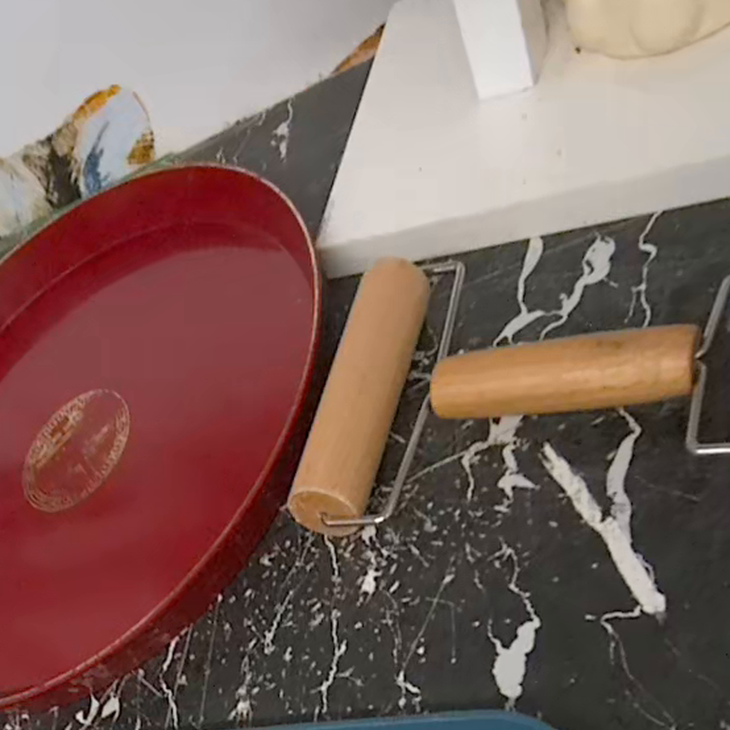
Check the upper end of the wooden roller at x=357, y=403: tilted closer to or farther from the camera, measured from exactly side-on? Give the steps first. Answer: Ends: upper x=401, y=258; lower x=318, y=533
Axis, lower to upper (right, down, forward): (0.25, -0.76, 0.60)
Result: Farther
